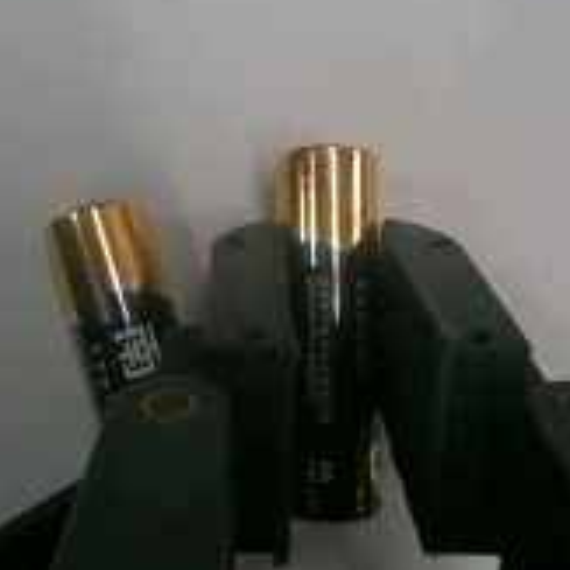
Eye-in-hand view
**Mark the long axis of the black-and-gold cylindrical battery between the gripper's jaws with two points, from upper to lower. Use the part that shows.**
x=322, y=145 and x=340, y=519

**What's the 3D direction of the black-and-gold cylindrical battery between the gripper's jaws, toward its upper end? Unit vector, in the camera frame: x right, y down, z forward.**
x=-0.05, y=-1.00, z=0.00

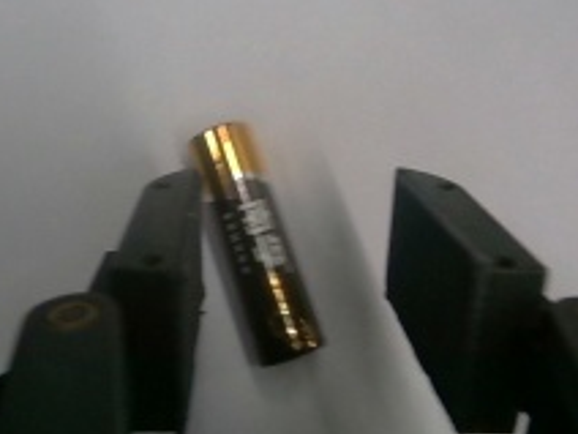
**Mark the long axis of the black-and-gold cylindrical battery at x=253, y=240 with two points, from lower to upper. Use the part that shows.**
x=292, y=357 and x=216, y=126

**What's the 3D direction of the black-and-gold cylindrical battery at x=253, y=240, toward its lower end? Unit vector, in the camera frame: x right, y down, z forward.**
x=0.32, y=0.94, z=-0.10

